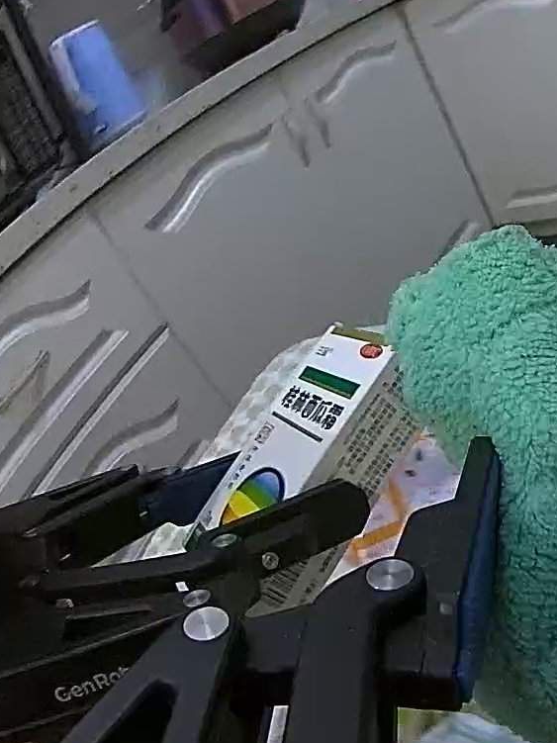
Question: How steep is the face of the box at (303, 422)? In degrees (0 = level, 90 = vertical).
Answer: 11°

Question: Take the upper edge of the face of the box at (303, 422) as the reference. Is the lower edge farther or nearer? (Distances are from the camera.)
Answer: Nearer

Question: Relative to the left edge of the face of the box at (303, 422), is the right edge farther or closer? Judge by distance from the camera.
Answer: Closer

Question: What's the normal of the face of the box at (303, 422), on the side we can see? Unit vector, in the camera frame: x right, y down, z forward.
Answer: [-0.67, -0.57, -0.48]

